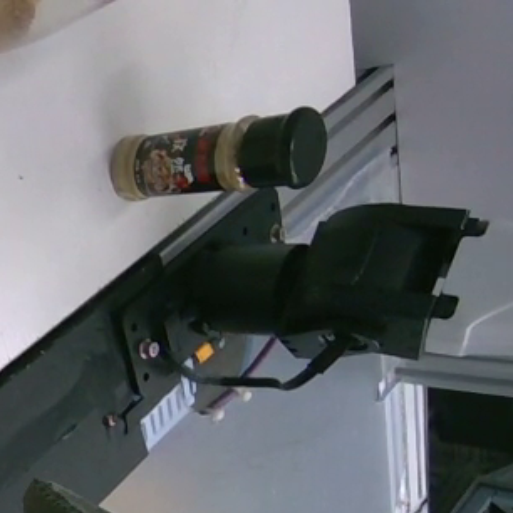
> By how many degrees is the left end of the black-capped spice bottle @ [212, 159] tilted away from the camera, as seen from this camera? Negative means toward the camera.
29
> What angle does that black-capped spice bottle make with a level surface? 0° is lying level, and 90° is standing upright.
89°
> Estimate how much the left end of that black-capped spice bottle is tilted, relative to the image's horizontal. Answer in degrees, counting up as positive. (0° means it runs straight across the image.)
-6
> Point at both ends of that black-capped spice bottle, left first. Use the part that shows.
[111, 170] and [326, 146]
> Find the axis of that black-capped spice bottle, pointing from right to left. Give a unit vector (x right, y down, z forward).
[-0.90, -0.05, 0.44]
